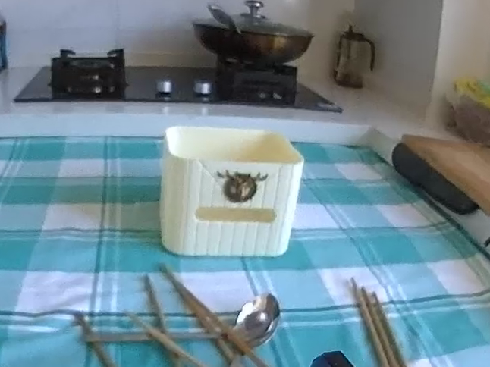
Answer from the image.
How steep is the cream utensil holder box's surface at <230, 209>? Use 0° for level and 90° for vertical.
89°

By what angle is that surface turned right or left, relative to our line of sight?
12° right

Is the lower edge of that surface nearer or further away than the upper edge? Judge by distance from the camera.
Further away

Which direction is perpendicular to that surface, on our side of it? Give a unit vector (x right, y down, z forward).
[0.21, 0.42, -0.88]

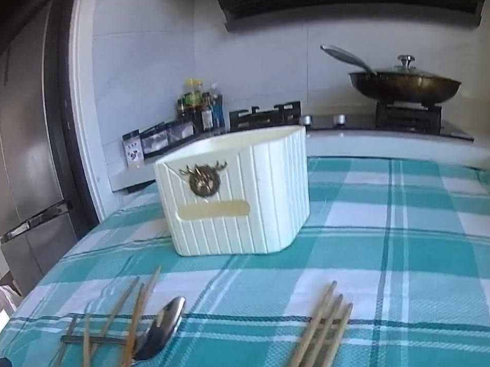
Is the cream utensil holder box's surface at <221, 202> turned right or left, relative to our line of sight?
Left

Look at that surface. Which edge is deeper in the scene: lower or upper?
The lower edge

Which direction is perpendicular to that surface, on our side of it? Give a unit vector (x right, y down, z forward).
[-0.40, 0.33, -0.85]

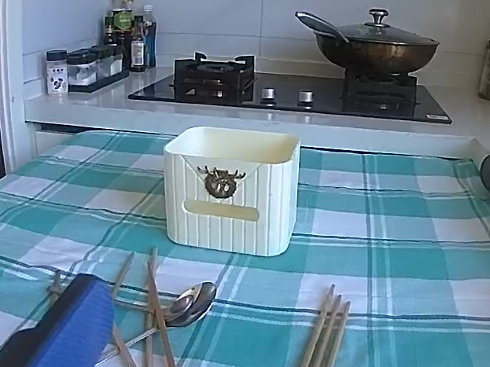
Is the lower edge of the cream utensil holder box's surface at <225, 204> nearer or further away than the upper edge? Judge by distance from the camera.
Further away

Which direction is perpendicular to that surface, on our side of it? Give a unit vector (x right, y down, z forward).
[-0.23, 0.39, -0.89]

